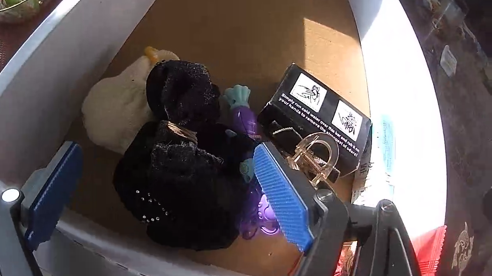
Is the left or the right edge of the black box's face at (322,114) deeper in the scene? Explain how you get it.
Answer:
Normal (right, down, forward): (0.27, -0.36, -0.89)
Result: Right.
